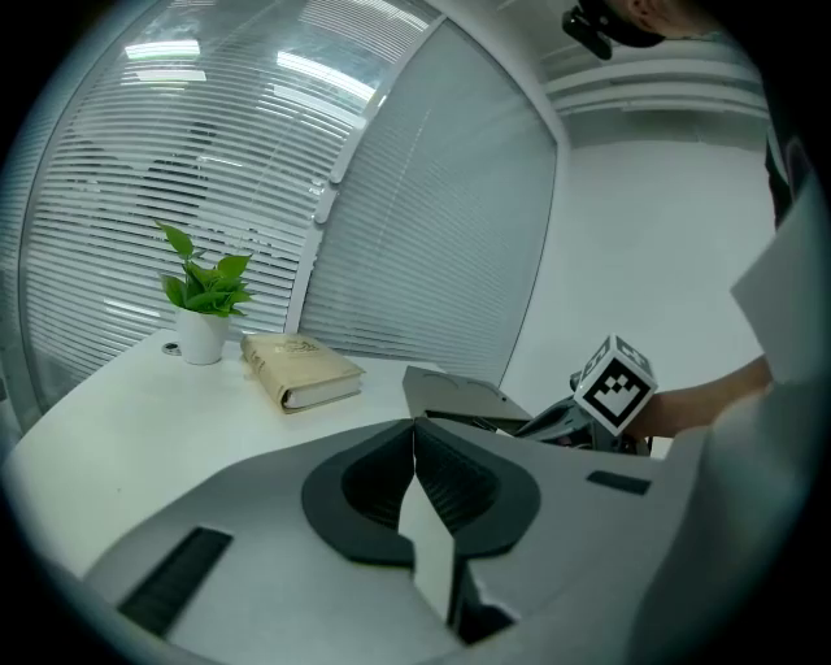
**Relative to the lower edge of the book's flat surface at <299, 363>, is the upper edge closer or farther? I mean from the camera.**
Farther.

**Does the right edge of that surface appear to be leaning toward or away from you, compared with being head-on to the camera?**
Away.

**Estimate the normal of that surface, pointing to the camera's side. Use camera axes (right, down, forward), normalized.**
(0.27, -0.95, -0.15)

